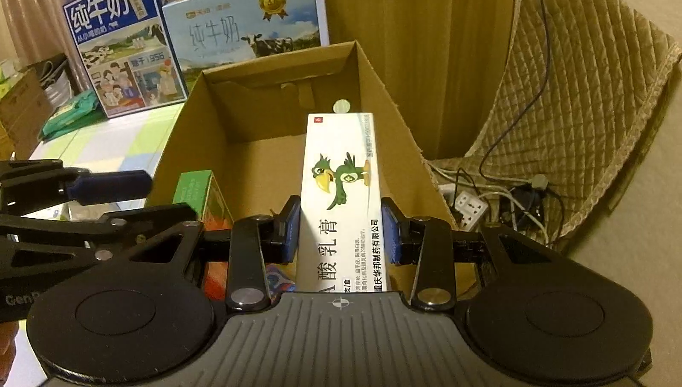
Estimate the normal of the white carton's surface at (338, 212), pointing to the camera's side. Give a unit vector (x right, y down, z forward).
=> [-0.04, -0.47, -0.88]
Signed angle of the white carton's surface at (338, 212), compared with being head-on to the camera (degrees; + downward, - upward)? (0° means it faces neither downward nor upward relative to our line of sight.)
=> -25
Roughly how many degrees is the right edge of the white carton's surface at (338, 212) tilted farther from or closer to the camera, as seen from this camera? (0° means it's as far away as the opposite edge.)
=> 3 deg closer
